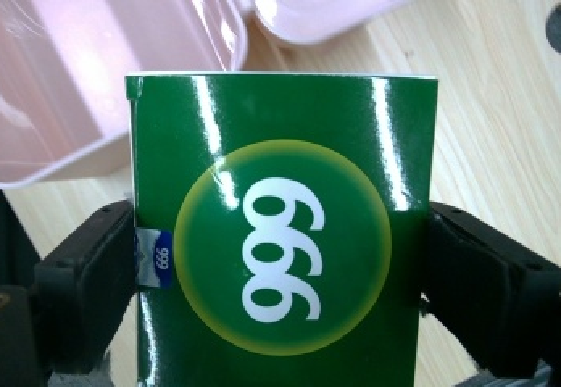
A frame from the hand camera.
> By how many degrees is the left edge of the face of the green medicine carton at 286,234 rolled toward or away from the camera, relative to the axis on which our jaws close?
away from the camera by 2°
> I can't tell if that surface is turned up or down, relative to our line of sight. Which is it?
down
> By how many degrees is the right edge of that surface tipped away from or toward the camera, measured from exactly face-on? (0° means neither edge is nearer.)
away from the camera by 5°
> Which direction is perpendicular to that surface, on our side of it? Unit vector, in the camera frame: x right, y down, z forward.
x=0.07, y=0.12, z=-0.99
